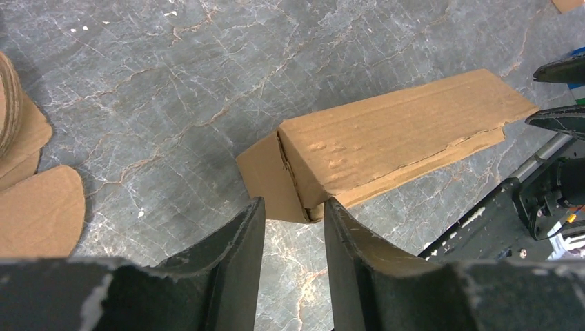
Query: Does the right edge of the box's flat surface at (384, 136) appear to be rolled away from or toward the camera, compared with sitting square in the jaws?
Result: Away from the camera.
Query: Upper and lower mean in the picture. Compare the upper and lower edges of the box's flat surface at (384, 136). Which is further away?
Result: The upper edge.
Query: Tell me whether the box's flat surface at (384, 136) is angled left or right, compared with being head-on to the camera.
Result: Right.
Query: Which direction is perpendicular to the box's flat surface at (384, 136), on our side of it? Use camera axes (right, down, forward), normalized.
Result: x=0.19, y=-0.52, z=-0.84
